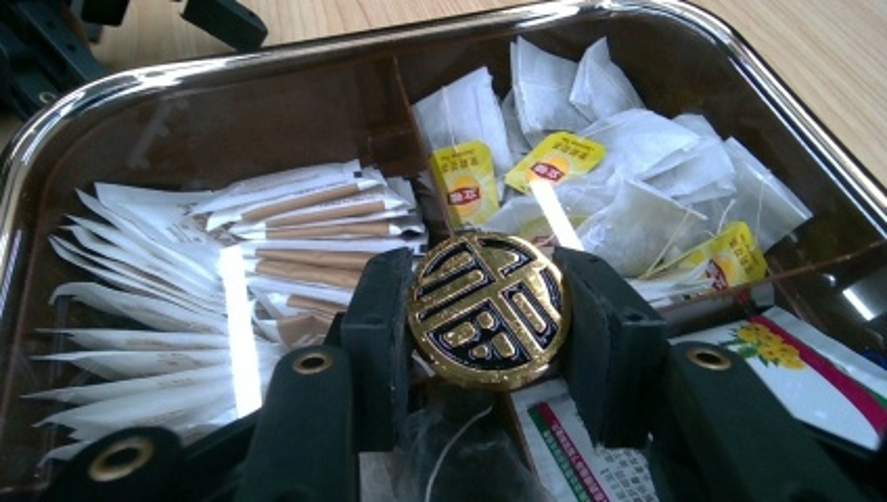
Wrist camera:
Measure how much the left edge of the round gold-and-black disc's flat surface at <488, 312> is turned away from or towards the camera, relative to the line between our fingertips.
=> away by 6°
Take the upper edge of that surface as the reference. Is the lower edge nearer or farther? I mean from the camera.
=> nearer
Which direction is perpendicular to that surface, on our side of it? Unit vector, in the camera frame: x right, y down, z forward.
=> (-0.09, -0.61, -0.78)
